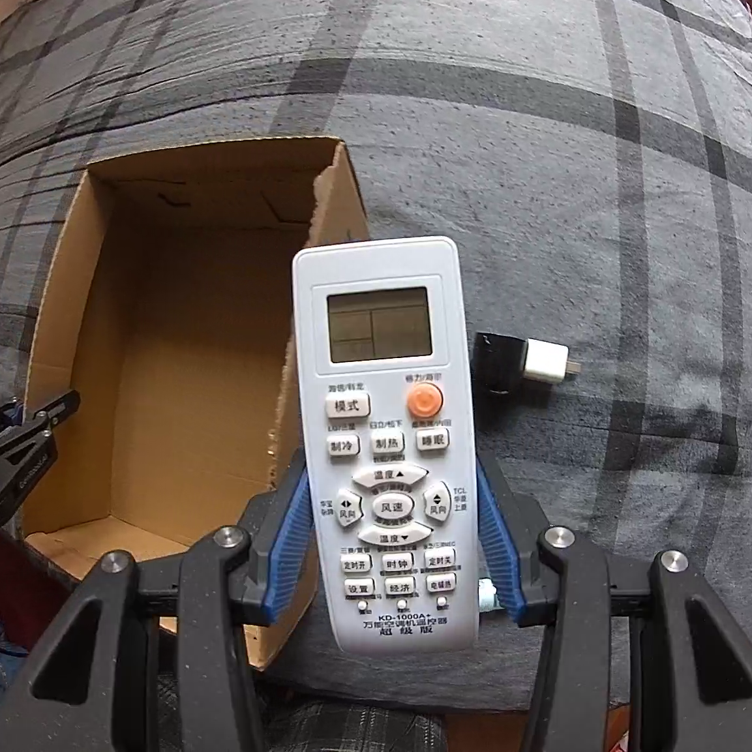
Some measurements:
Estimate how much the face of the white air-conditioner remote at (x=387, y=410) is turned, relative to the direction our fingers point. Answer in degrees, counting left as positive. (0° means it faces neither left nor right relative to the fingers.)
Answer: 4
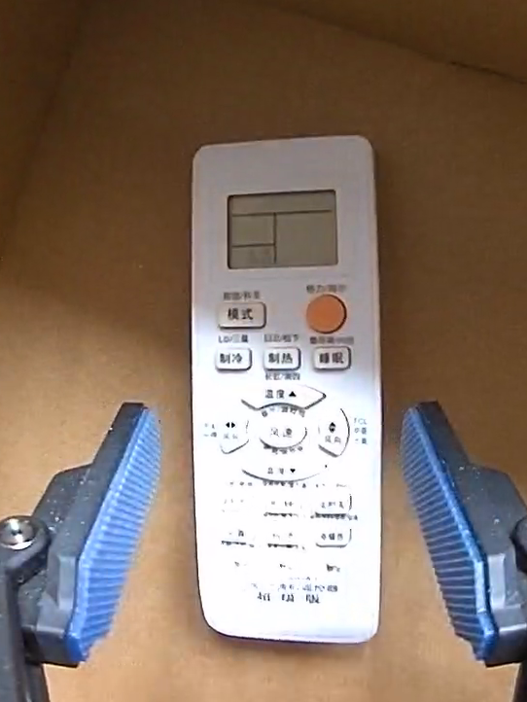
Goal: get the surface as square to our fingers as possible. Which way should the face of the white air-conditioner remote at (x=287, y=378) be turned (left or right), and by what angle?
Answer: Turn it right by 11 deg.
